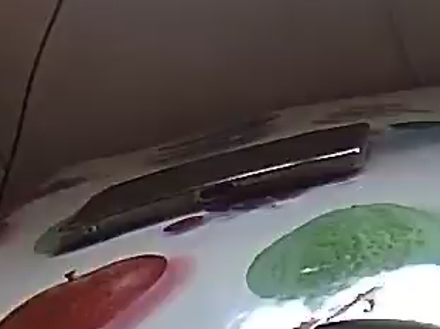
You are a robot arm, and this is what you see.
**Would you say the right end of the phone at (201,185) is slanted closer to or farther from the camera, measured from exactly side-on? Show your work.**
Ends: right (372,146); left (35,240)
Axis, left to right (right, down, forward): (0.95, -0.21, -0.24)
Result: closer to the camera

